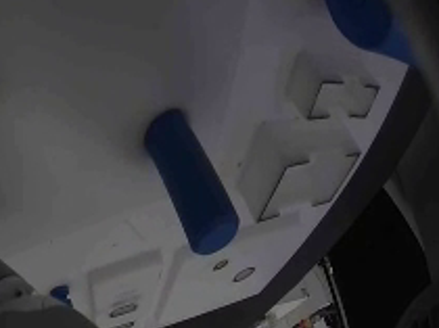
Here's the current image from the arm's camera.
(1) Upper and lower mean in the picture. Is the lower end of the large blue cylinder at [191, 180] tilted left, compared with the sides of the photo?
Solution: no
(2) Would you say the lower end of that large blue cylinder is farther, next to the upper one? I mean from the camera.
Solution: no
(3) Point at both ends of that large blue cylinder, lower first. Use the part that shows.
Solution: [222, 247] and [155, 118]
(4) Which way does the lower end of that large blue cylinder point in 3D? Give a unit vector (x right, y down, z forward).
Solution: (0.52, 0.73, -0.45)
